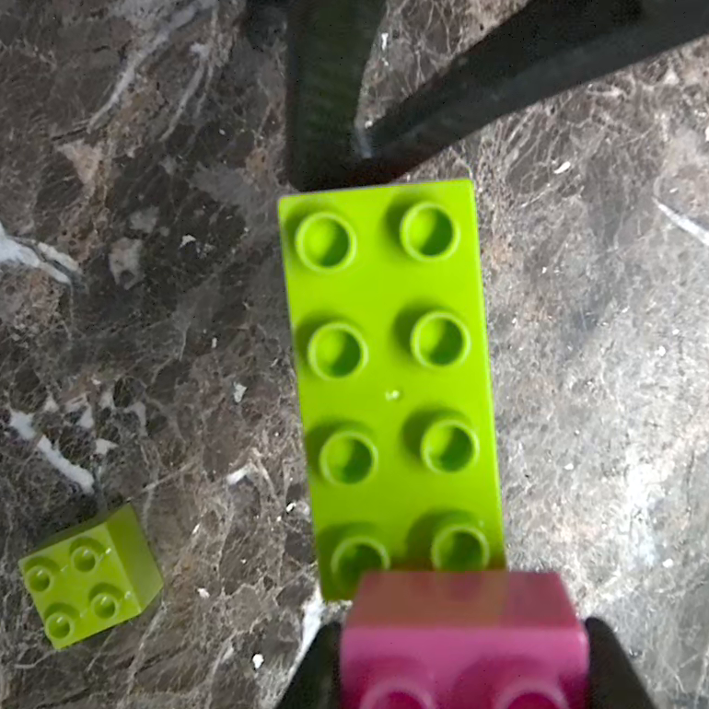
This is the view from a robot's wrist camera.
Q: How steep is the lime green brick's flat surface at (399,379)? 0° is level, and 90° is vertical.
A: 4 degrees
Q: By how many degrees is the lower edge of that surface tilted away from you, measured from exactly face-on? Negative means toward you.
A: 6
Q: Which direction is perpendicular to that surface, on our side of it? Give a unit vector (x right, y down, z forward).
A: (-0.15, 0.07, -0.99)
